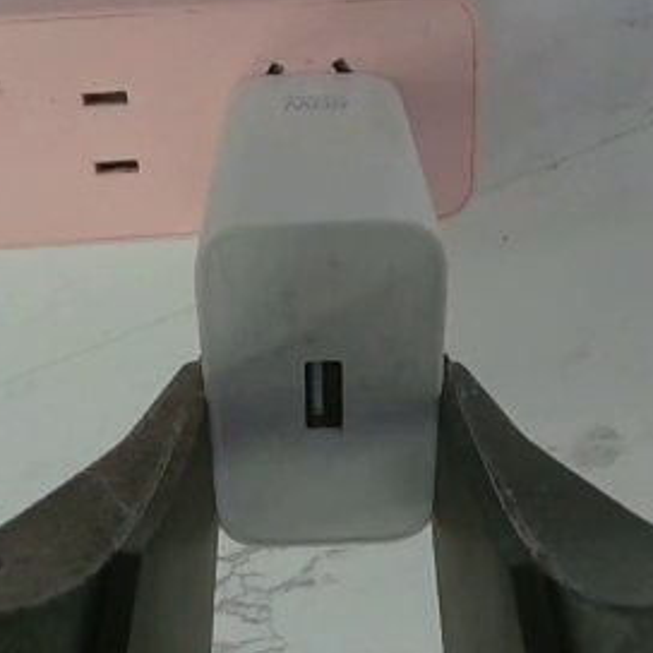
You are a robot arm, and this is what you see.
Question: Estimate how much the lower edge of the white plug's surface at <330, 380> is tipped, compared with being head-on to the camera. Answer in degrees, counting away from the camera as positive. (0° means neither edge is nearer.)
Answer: 33

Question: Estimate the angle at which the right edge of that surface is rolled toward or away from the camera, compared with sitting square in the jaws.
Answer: 1 degree away.

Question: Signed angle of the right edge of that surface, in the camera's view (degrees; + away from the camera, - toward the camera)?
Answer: 1

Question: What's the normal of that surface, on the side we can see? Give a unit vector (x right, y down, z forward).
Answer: x=0.01, y=0.50, z=-0.87

